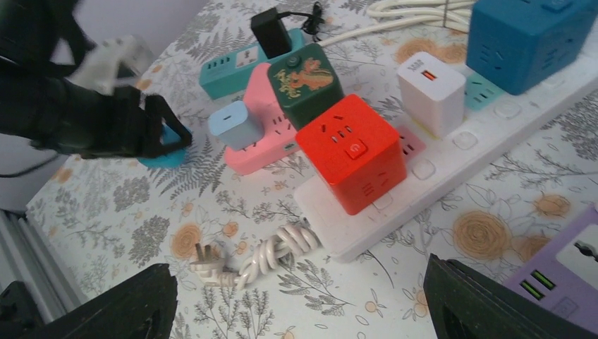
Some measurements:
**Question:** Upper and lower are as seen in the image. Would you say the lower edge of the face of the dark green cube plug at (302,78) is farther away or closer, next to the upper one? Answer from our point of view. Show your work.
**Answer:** Normal (right, down, forward): (-0.32, -0.34, -0.89)
Result: Closer.

